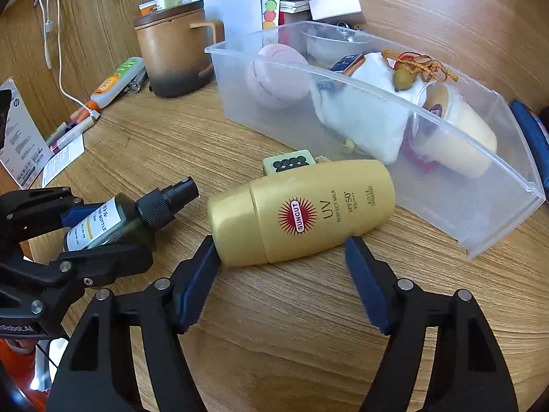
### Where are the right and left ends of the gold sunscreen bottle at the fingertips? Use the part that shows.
<393, 185> and <212, 237>

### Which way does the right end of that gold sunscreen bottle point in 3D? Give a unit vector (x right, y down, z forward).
[0.96, -0.26, 0.07]

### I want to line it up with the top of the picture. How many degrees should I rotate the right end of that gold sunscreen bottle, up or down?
Turn it down by 16 degrees

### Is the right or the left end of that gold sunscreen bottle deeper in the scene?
Right

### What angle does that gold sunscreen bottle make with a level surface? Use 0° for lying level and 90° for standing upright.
3 degrees

